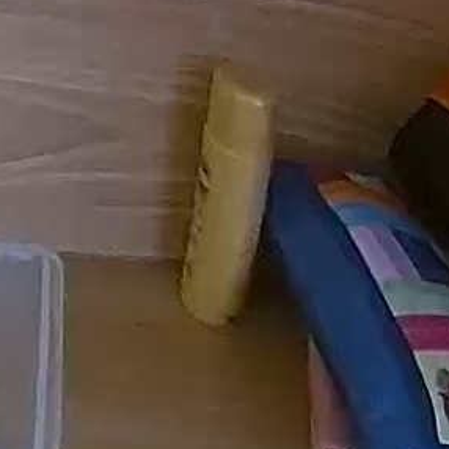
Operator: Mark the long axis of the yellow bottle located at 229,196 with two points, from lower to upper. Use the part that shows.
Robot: 209,323 and 243,68
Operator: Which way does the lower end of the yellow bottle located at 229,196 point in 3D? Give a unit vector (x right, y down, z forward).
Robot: x=-0.16, y=0.90, z=0.41
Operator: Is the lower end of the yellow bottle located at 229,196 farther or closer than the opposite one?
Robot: Farther
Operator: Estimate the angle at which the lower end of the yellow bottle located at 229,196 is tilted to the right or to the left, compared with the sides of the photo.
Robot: Left by 8 degrees
